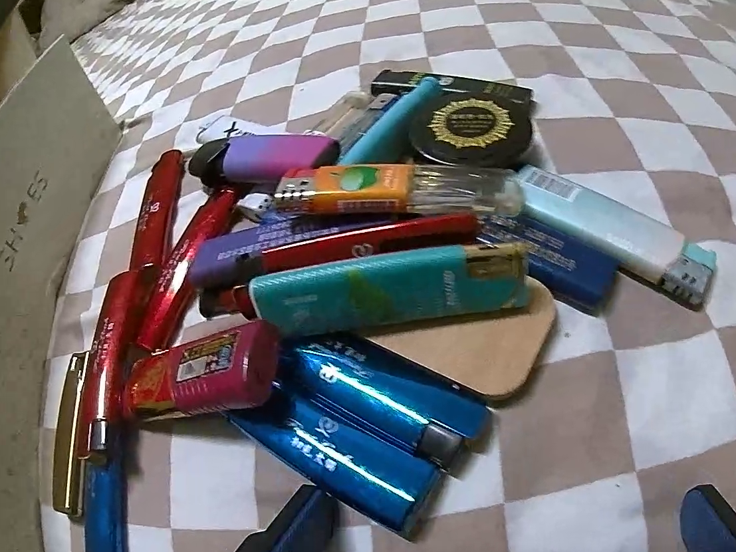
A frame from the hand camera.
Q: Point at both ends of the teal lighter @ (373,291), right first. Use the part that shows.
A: (527,277) and (221,314)
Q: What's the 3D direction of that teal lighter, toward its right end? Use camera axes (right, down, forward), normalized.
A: x=0.98, y=-0.10, z=-0.17
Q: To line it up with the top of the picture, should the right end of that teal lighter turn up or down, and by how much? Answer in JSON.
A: {"turn": "down", "degrees": 7}
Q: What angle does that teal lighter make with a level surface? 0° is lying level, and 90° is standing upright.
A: 3 degrees
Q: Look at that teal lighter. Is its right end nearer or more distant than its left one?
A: nearer
